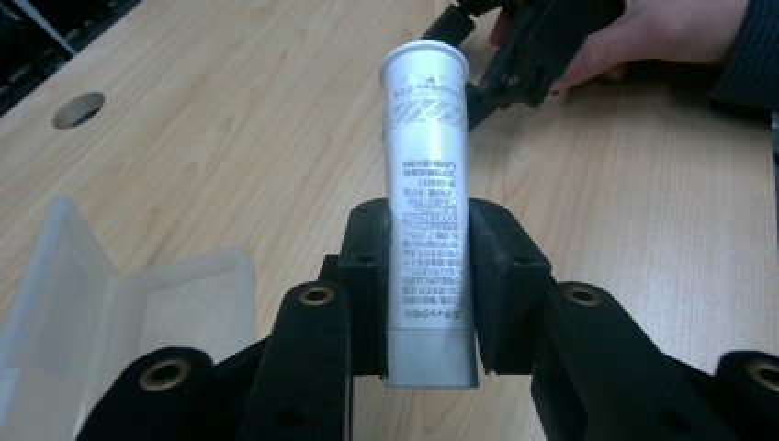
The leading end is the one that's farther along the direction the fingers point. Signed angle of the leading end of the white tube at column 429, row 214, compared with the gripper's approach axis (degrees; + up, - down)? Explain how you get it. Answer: Ends: upper column 428, row 40; lower column 429, row 386
Axis, lower to upper (right, down, forward): x=0.03, y=-0.96, z=0.27
Fingers: x=0.00, y=-0.32, z=0.95
Result: 56
